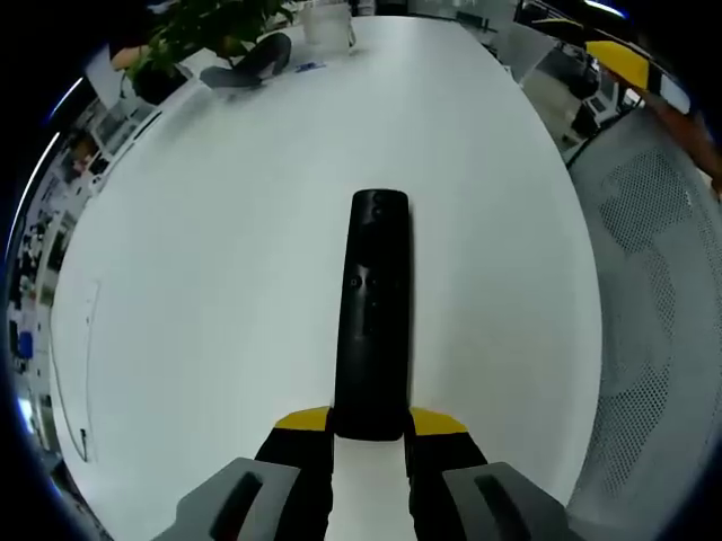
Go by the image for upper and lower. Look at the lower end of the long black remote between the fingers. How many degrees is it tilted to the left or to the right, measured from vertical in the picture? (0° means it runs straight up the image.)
To the left by 3°.
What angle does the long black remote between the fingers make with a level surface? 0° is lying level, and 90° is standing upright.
2°.
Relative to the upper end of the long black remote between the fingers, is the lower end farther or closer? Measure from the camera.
Closer.
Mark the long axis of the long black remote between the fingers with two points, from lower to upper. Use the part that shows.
(366, 440) and (381, 189)
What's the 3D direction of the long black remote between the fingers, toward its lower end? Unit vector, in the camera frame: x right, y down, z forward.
x=-0.07, y=0.94, z=-0.33
